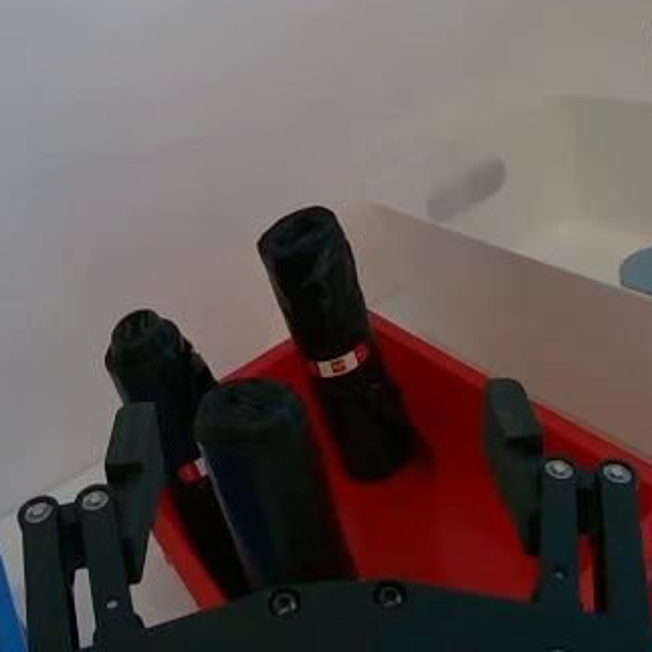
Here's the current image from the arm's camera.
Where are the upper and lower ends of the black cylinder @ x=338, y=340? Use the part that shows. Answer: x=296, y=212 and x=383, y=477
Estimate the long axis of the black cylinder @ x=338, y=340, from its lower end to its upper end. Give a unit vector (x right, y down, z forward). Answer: (-0.26, -0.79, -0.55)
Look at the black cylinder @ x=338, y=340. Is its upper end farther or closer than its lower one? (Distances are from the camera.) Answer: Closer.
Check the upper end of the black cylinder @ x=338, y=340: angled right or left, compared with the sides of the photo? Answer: Left.
